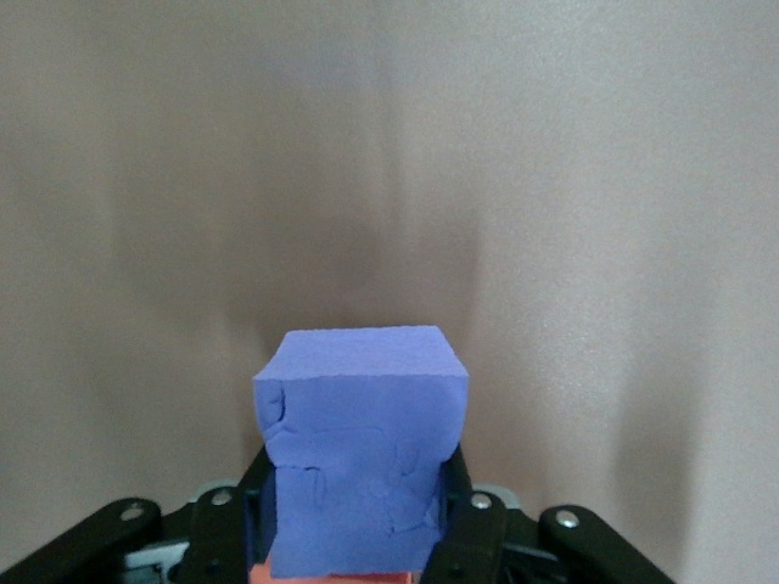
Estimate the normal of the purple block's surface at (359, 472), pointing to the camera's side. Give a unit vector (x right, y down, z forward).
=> (0.05, 0.20, -0.98)
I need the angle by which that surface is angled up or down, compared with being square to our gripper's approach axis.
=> down by 7°
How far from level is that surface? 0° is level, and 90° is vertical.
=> 9°
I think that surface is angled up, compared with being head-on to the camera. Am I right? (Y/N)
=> N
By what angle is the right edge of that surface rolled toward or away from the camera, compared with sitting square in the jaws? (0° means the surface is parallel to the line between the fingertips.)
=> away from the camera by 4°
